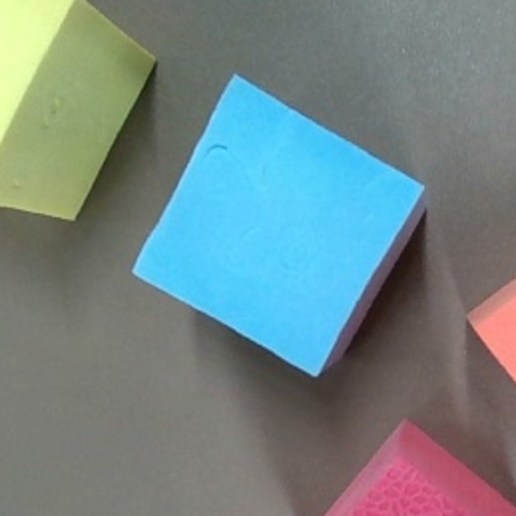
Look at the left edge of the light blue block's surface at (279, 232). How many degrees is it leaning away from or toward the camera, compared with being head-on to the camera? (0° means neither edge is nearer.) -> 11 deg away from the camera
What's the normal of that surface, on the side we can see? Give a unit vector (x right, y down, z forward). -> [-0.21, -0.03, -0.98]
